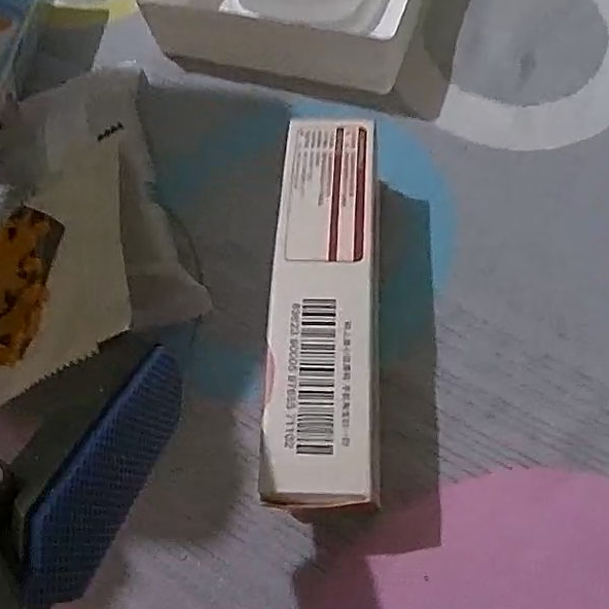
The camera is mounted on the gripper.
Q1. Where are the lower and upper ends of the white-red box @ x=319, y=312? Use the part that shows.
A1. x=318, y=508 and x=329, y=115

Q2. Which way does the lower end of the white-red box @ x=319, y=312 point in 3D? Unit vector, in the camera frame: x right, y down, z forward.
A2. [-0.05, 0.93, -0.38]

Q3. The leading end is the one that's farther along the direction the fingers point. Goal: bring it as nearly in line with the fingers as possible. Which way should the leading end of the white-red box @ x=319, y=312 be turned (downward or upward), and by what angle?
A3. turn it 41 deg downward

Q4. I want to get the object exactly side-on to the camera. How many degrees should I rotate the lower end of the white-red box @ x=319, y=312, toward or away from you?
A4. turn it 24 deg away from me

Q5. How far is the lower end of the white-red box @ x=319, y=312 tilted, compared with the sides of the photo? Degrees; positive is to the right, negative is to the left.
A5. -2

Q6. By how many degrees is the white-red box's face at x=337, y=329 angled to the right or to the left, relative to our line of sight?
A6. 8 deg to the left

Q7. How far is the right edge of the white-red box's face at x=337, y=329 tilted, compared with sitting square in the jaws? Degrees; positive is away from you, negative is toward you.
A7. 1

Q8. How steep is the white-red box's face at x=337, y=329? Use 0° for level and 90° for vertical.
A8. 3 deg

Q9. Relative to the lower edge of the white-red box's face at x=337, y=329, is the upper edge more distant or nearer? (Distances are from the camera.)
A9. more distant

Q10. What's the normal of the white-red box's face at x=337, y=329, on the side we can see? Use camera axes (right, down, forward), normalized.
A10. [-0.18, -0.37, -0.91]

